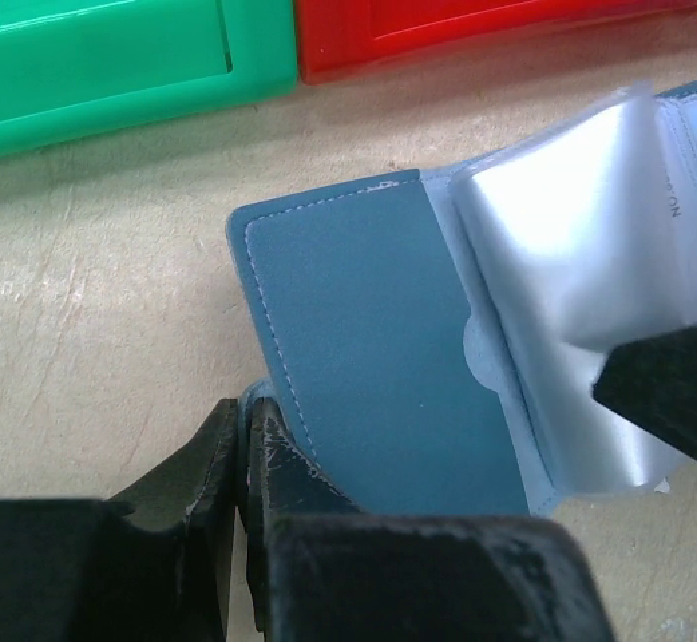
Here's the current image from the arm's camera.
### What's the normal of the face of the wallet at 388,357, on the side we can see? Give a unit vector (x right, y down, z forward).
(0.51, -0.06, -0.86)

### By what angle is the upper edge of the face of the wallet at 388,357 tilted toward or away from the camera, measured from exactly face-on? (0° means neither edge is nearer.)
0°

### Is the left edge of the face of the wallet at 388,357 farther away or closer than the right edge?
closer

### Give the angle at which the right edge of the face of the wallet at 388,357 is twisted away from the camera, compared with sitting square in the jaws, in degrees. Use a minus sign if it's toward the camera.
22

